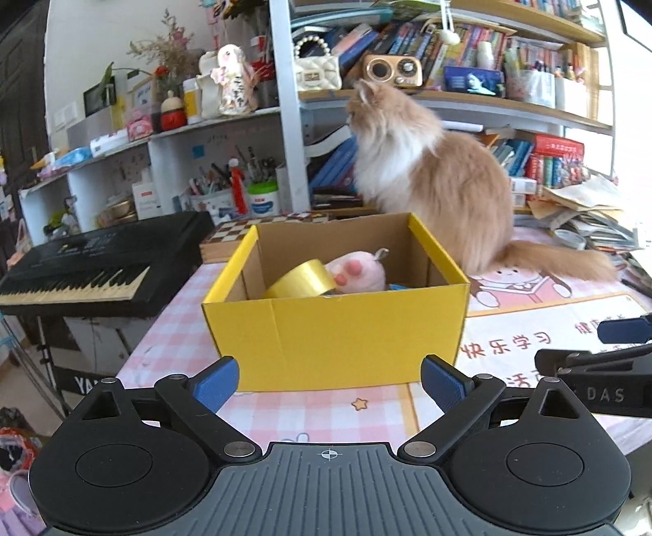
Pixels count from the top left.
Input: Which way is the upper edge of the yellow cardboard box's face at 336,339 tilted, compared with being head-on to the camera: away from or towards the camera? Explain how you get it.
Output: Normal (right, down, forward): x=-0.01, y=0.45, z=-0.89
Result: towards
